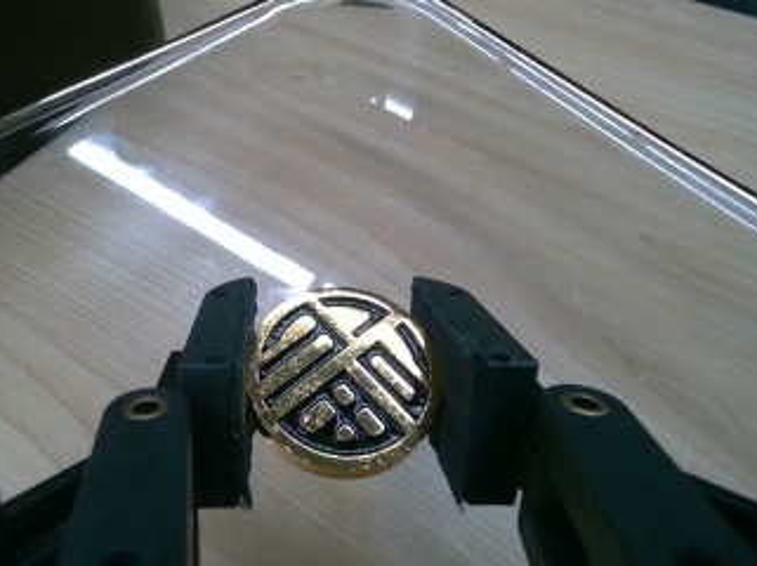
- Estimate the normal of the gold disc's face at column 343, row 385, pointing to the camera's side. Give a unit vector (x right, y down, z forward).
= (0.12, -0.47, -0.88)
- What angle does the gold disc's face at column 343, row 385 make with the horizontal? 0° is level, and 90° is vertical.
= 6°
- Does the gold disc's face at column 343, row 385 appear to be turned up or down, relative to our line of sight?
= up
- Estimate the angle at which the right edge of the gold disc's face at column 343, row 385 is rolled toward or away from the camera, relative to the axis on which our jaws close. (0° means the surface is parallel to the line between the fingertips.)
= toward by 2°
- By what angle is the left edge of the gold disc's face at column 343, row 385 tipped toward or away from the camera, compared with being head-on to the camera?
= toward by 4°
